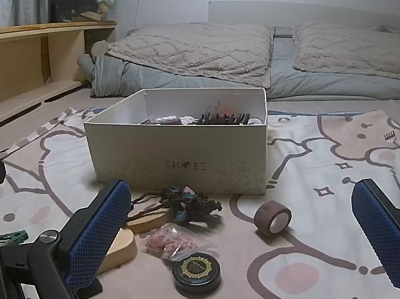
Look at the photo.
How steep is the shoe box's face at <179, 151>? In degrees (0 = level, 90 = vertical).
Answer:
90°.
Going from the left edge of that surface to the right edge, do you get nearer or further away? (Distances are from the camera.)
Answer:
Nearer.
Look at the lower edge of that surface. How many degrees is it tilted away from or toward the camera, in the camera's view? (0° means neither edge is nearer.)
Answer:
Away by 27°.
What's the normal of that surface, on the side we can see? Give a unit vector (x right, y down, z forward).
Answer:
(-0.21, 0.43, -0.88)
